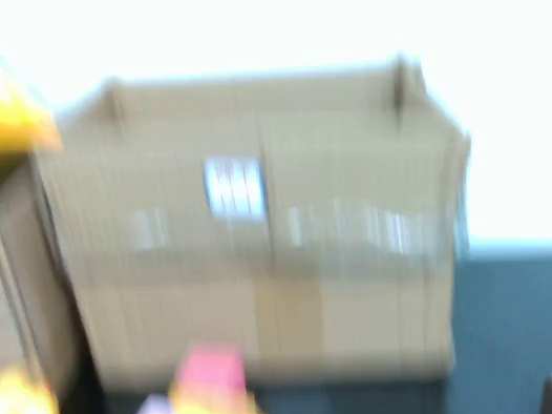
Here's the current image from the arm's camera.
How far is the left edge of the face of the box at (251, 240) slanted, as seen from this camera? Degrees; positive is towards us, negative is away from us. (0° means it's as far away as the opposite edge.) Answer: -7
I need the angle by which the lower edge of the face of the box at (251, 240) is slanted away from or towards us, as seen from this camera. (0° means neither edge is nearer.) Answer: 30° away from us
